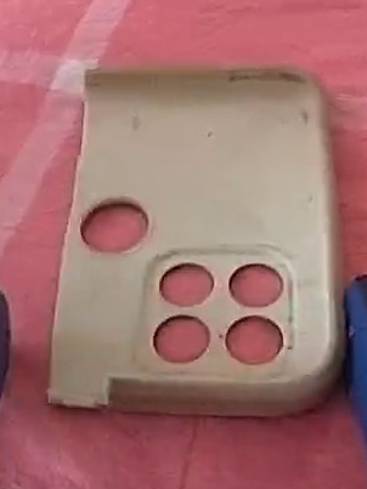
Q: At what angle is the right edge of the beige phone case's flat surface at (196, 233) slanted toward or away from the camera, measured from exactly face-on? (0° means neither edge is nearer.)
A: 7° toward.
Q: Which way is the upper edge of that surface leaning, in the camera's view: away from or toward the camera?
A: Away.
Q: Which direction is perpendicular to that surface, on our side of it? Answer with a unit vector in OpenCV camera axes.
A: (-0.11, -0.49, -0.86)
